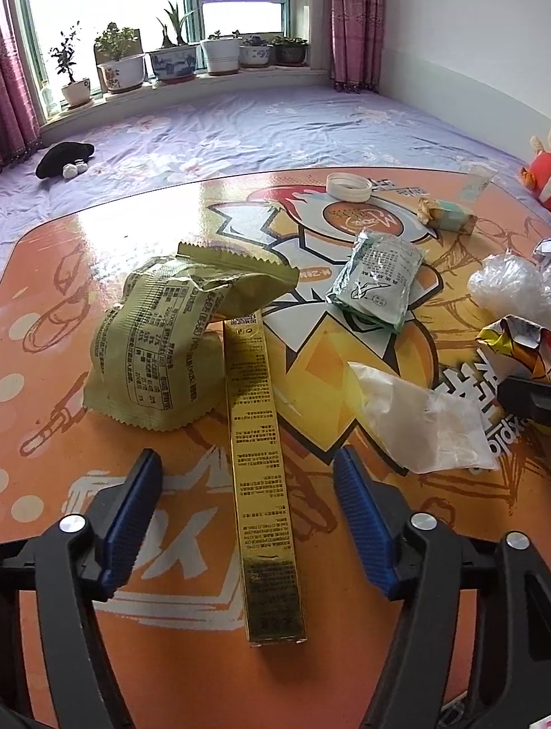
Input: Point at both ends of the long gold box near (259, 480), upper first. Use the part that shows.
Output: (241, 311) and (277, 645)
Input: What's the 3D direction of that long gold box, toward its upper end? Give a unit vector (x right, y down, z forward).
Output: [-0.13, -0.78, 0.61]
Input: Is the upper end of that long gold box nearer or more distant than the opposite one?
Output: More distant
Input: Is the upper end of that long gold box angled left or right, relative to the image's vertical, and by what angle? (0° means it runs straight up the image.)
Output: 6° left
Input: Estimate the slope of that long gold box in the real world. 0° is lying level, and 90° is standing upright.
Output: 1°
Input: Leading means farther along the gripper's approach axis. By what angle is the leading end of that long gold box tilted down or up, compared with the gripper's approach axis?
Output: 37° up
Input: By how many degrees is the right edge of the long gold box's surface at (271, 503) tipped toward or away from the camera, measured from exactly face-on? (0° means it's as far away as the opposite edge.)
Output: 1° away
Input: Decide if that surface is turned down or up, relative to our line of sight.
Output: Up
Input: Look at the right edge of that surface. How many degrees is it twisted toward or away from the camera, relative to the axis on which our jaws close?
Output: 3° toward
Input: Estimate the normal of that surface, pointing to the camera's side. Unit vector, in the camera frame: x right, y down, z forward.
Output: [0.02, -0.61, -0.80]
